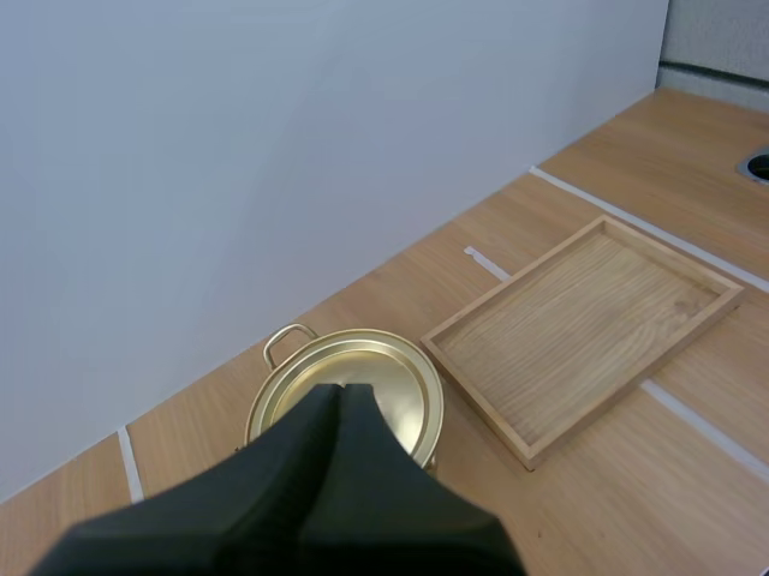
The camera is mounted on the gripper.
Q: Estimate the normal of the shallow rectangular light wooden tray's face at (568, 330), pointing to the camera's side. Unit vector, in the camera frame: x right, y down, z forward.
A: [-0.25, -0.65, -0.72]
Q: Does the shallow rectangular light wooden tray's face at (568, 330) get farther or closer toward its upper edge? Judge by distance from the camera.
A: farther
